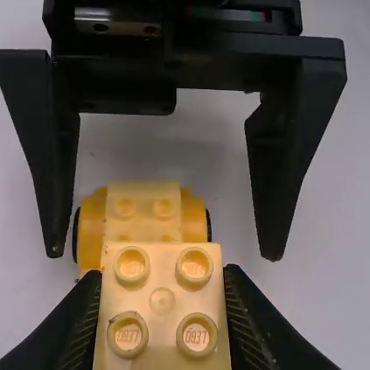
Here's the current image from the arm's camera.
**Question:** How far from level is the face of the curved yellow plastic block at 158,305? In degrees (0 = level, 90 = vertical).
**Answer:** 9 degrees

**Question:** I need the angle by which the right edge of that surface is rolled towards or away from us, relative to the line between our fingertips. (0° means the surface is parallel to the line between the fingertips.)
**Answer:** away from us by 1 degree

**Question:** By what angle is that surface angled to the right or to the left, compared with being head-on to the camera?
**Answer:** 0 degrees

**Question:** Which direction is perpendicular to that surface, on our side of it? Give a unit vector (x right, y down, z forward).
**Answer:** (0.07, -0.41, -0.91)

